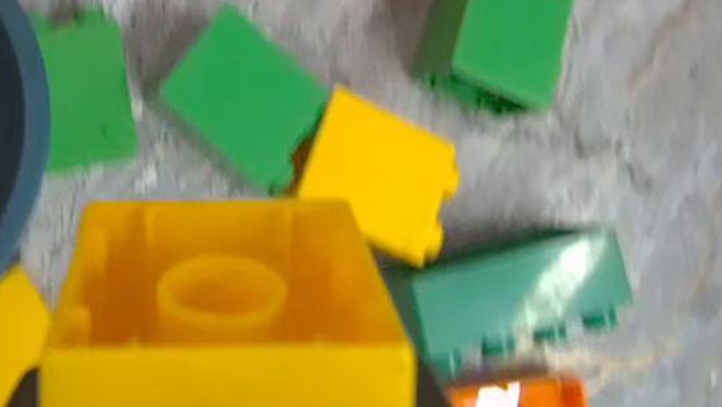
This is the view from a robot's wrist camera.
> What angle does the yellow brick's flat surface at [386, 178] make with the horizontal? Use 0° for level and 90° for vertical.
1°
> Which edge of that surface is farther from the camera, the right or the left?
right
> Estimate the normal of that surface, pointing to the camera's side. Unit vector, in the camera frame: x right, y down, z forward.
x=0.31, y=0.02, z=-0.95
